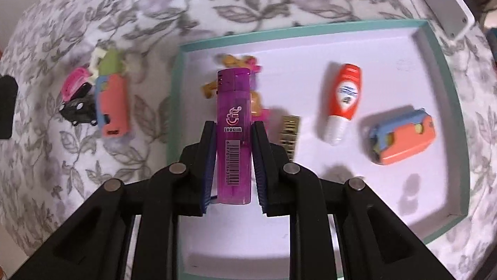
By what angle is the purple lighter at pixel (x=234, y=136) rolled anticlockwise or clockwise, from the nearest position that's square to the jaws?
2° anticlockwise.
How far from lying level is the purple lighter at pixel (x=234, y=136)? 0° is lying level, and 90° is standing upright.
8°.
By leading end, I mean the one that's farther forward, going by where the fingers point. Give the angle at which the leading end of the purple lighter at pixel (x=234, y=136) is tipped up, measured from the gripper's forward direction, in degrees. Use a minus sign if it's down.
57
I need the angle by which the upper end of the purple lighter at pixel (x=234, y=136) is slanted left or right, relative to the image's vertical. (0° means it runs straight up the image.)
1° left.
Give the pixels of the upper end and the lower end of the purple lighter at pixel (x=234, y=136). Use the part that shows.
(x=232, y=67) and (x=235, y=204)
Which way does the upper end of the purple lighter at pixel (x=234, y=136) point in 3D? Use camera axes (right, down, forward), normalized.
x=-0.04, y=-1.00, z=-0.01
